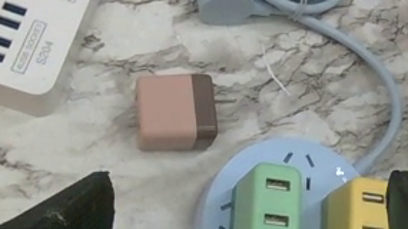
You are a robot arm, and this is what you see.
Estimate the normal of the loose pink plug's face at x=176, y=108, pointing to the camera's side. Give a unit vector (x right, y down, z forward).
(0.15, -0.37, -0.92)

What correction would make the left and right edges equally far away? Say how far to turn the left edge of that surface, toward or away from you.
turn it 7 degrees away from me

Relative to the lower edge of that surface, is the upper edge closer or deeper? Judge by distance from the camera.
deeper

